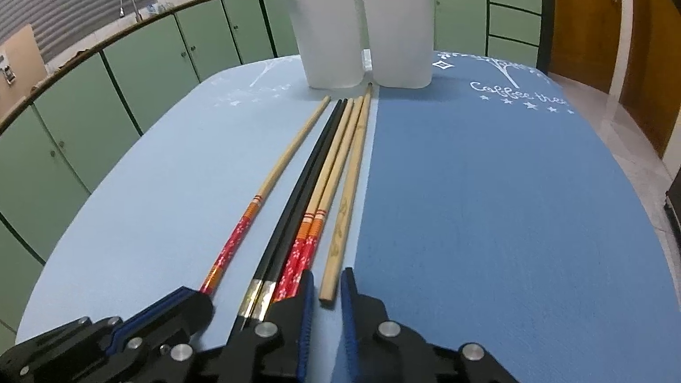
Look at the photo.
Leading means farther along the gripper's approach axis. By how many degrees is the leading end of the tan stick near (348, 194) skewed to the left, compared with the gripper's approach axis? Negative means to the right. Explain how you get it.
Ends: upper (370, 84); lower (325, 304)
Axis, lower to upper (right, down, forward): [0.17, -0.70, 0.69]
Fingers: [-0.05, -0.19, 0.98]
Result: -14
